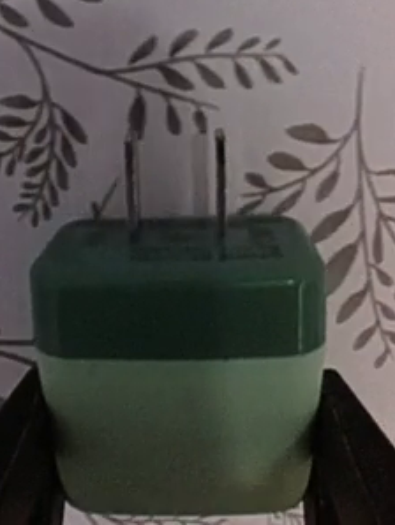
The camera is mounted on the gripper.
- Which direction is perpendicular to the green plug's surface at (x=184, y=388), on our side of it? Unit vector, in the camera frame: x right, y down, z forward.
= [0.03, 0.35, -0.94]
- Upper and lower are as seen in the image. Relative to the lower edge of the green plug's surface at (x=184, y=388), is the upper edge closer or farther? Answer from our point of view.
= Closer
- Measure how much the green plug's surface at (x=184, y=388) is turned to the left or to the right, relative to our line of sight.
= To the right by 1°
